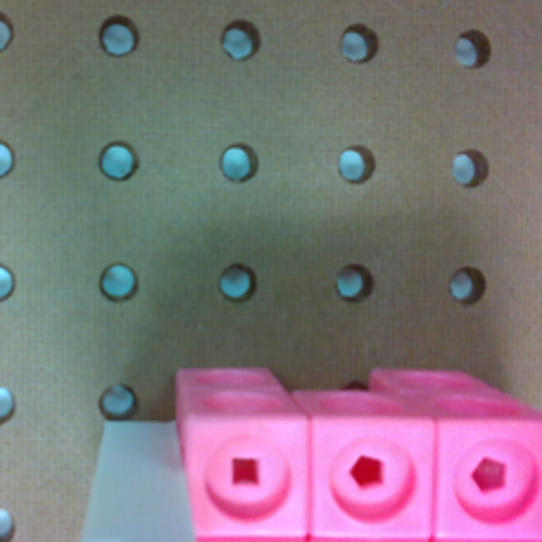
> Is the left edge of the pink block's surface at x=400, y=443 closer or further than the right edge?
Closer
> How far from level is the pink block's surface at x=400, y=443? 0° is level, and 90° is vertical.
6 degrees
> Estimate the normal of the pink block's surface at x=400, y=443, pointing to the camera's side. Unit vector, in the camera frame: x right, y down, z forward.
x=0.19, y=-0.02, z=-0.98
